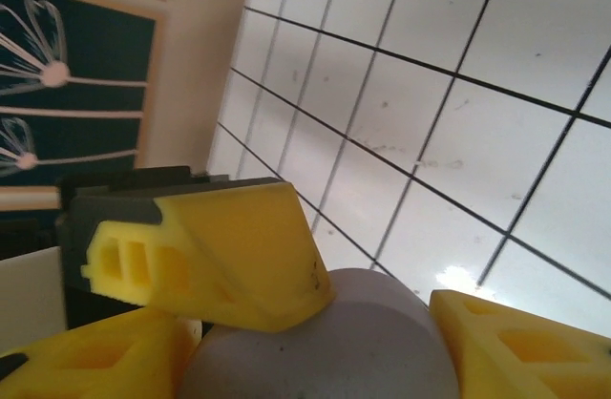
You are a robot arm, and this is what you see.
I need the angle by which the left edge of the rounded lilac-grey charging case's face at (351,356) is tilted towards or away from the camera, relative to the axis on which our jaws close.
3° towards the camera
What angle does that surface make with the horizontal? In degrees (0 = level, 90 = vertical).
56°
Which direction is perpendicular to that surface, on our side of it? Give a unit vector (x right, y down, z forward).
(0.04, -0.30, -0.95)
